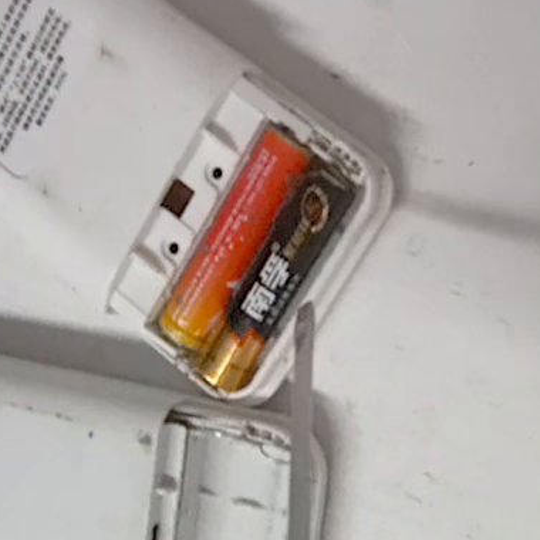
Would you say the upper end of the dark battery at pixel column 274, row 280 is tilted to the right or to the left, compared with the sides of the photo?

to the right

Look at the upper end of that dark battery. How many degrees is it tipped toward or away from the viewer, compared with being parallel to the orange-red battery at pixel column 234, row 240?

toward the viewer by 2 degrees

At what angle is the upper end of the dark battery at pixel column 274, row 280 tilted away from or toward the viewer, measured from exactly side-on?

toward the viewer by 12 degrees

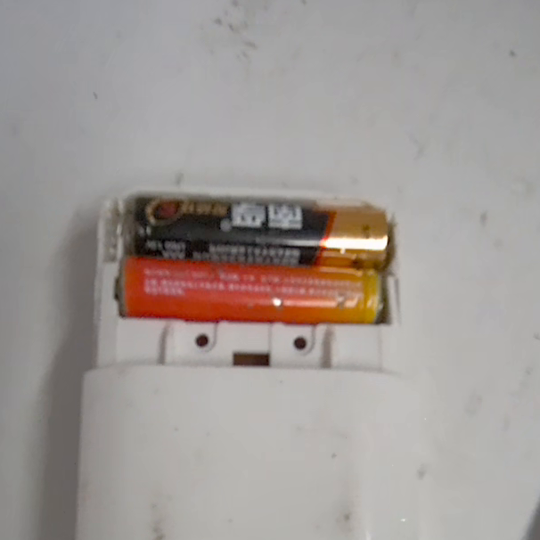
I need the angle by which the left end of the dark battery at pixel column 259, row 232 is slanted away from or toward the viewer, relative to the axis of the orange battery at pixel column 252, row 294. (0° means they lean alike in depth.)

away from the viewer by 2 degrees

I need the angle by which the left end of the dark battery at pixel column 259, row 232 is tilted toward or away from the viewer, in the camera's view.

away from the viewer by 2 degrees

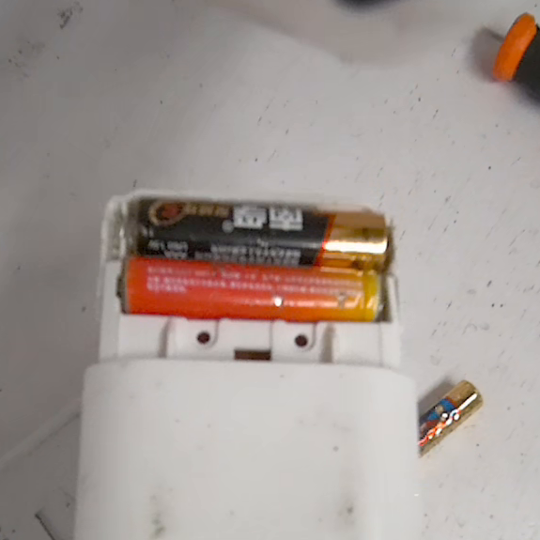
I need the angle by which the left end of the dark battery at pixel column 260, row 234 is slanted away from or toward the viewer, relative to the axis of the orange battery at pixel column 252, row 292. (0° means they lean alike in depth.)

away from the viewer by 2 degrees

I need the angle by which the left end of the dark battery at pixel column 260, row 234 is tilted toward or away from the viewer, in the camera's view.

toward the viewer by 5 degrees

